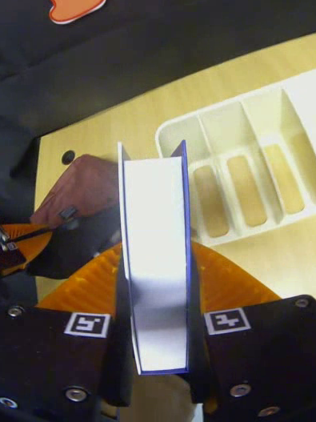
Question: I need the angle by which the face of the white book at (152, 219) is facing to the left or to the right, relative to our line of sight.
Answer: left by 3°

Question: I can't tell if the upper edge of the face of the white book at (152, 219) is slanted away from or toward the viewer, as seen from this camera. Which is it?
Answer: toward

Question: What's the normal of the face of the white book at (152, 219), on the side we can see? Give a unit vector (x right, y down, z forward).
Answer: x=-0.02, y=0.14, z=-0.99

